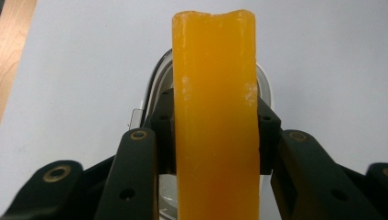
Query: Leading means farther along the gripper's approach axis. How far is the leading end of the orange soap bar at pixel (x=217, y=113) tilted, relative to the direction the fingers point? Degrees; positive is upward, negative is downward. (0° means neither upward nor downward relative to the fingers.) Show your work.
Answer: Ends: upper (x=211, y=8); lower (x=223, y=219)
Axis, lower to upper (right, down, forward): (-0.06, -1.00, 0.01)
Fingers: (0.00, -0.30, 0.95)
Result: 72
